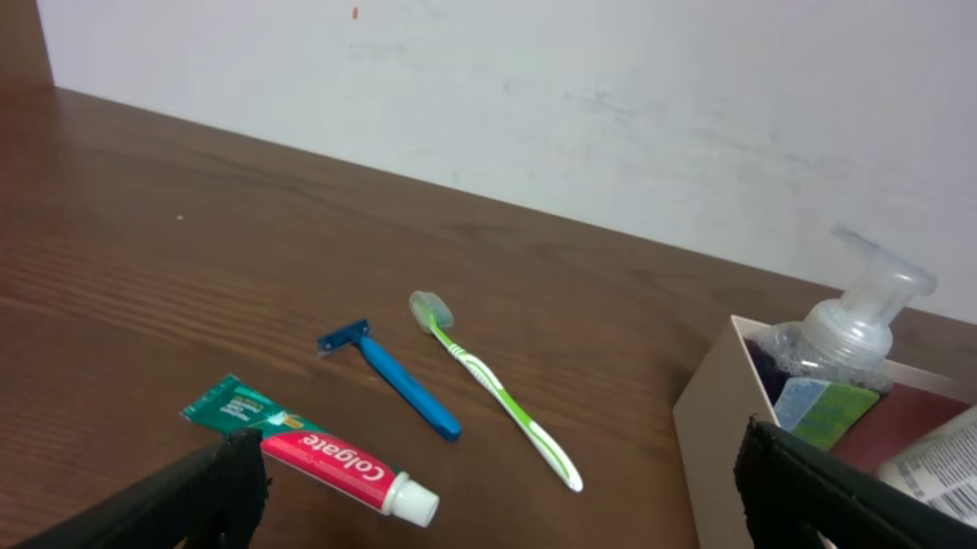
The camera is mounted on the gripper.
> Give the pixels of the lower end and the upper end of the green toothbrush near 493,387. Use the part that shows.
583,487 and 410,294
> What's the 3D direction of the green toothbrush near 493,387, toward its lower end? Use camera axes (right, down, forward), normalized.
(0.60, 0.54, -0.59)
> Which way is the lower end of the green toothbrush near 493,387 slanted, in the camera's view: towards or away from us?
towards
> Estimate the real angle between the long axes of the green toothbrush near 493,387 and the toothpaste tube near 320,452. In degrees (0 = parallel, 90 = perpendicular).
26°
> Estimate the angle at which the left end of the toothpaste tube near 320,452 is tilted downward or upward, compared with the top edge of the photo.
up by 30°
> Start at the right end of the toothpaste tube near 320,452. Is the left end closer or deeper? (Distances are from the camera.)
deeper
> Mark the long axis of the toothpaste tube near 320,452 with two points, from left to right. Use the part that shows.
203,383 and 432,517
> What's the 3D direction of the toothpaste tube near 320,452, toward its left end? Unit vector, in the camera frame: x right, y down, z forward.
(-0.88, -0.35, 0.31)
